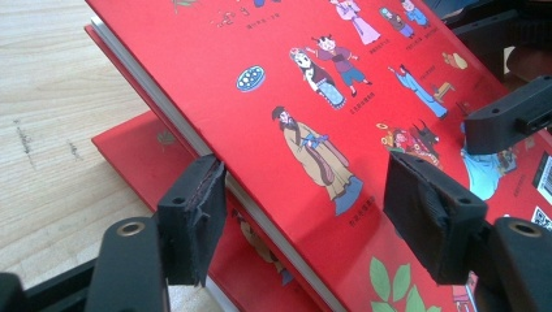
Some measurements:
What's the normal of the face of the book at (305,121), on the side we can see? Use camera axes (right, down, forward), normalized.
[0.33, -0.36, -0.87]

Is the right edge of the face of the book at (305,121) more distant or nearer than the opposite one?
more distant

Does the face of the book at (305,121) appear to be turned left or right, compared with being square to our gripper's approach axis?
right

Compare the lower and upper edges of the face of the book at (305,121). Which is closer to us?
the lower edge

